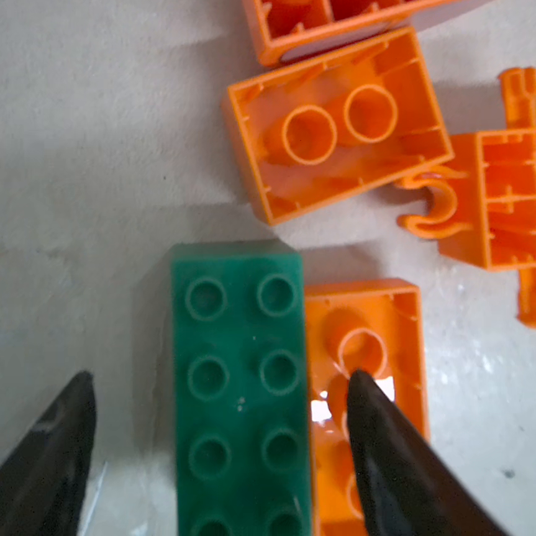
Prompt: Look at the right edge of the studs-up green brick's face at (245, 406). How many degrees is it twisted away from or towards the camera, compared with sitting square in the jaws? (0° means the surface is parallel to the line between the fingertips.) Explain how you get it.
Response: Normal (right, down, forward): (0.17, 0.17, -0.97)
Line between the fingertips: (0.99, -0.02, 0.12)
Result: 3° away from the camera

